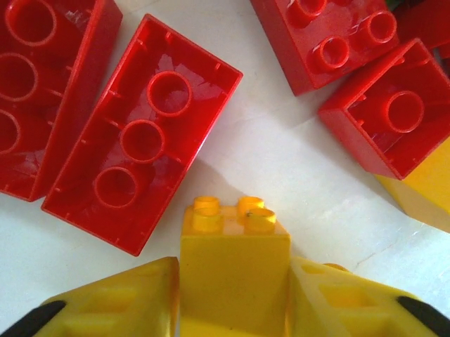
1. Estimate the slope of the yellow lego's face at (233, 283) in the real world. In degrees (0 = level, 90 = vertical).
3 degrees
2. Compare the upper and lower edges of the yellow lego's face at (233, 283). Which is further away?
the lower edge
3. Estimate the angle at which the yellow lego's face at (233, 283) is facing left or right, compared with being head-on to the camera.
right by 6 degrees
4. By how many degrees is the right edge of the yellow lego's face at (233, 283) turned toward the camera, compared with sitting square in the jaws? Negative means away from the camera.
-4
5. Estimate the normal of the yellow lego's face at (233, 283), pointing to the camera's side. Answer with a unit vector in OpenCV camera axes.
x=0.06, y=0.09, z=-0.99
